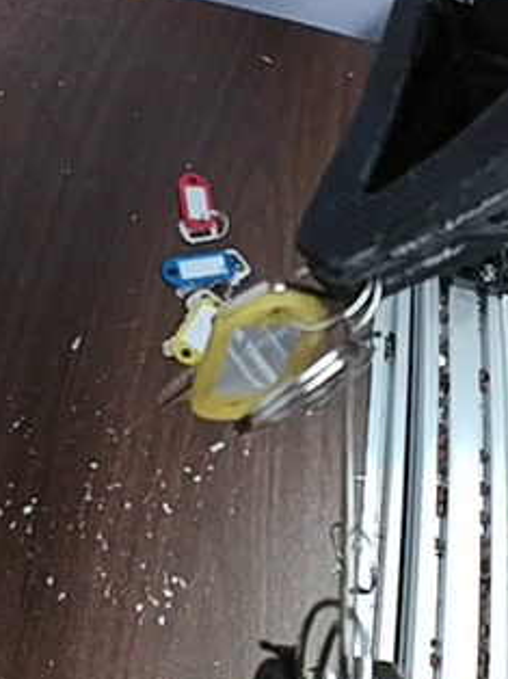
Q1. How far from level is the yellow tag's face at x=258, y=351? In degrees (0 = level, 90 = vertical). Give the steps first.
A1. Normal (right, down, forward): (-0.33, -0.31, -0.89)
Up: (0.19, -0.48, -0.86)
Result: 32 degrees

